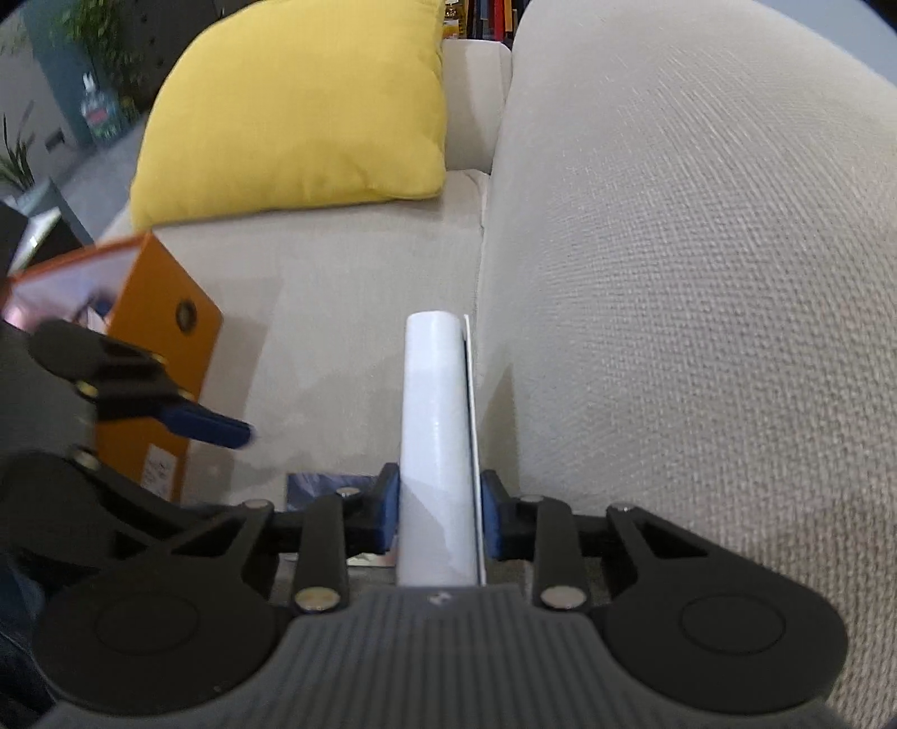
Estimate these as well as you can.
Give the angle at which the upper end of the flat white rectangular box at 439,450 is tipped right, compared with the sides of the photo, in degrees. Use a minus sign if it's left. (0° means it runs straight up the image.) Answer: 0
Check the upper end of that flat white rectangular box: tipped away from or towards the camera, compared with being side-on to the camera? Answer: Away.
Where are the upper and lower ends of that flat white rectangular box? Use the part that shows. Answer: 440,311 and 439,587
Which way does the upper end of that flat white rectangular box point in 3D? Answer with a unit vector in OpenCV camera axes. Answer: (0.00, -0.81, 0.58)
